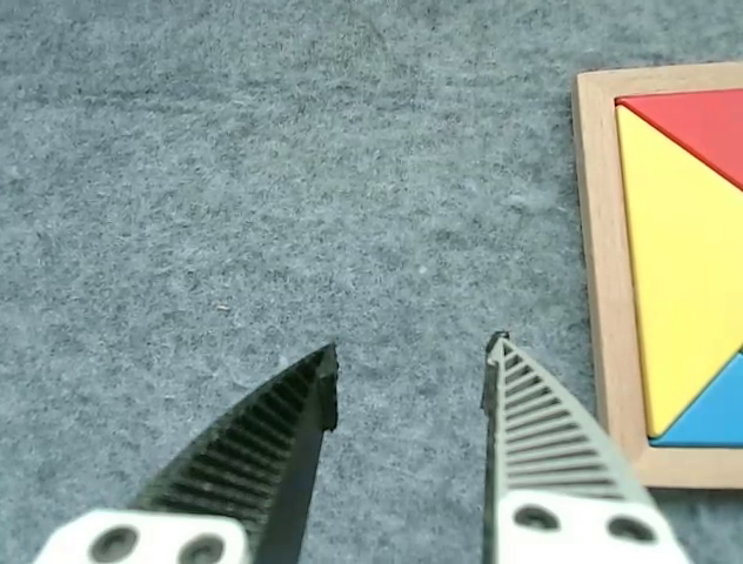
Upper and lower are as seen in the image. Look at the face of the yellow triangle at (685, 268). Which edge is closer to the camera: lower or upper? Lower.
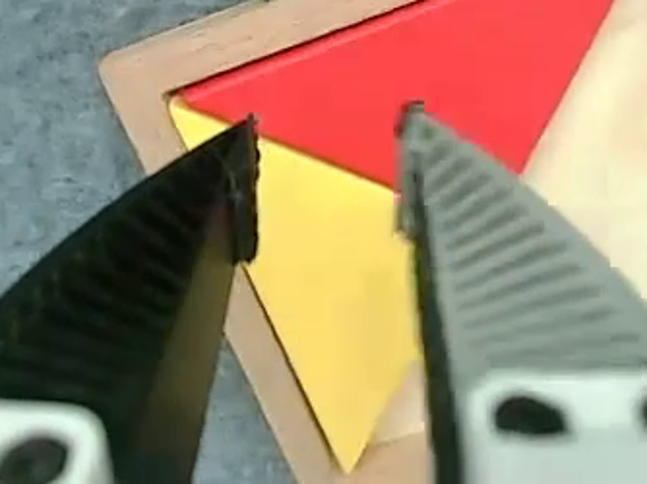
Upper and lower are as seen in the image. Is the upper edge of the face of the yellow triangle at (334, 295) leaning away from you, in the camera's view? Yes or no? No.
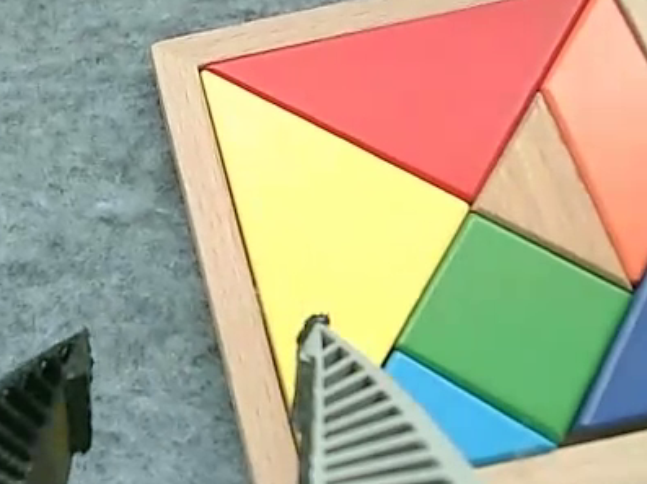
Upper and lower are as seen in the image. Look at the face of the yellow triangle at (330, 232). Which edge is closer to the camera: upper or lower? Lower.
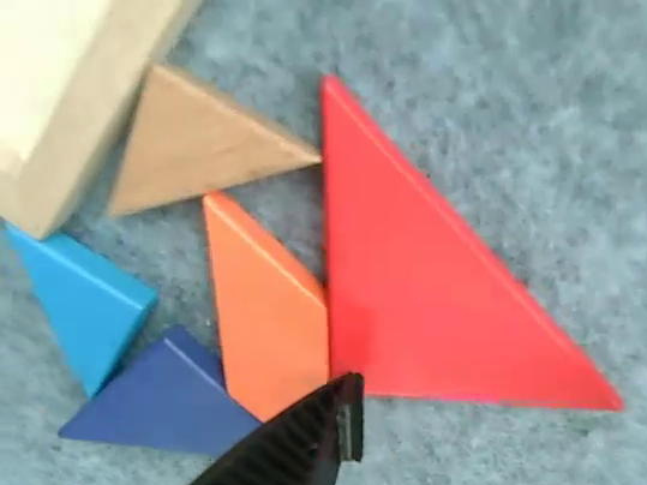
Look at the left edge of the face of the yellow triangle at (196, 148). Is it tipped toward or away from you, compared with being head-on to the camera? Away.
